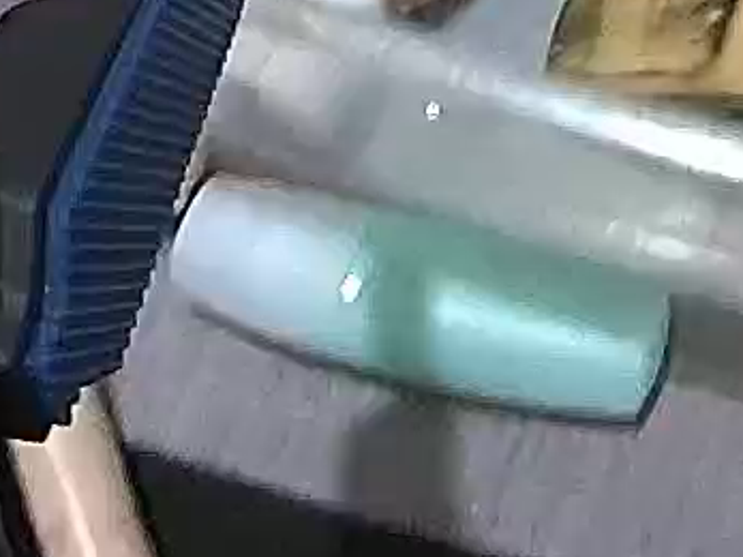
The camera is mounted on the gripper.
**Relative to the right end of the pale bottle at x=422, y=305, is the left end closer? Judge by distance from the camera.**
no

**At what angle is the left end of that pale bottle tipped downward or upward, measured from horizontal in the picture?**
17° up

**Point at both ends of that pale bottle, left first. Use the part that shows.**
x=182, y=224 and x=666, y=368

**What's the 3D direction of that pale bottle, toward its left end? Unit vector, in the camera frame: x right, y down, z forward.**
[-0.92, -0.29, 0.26]

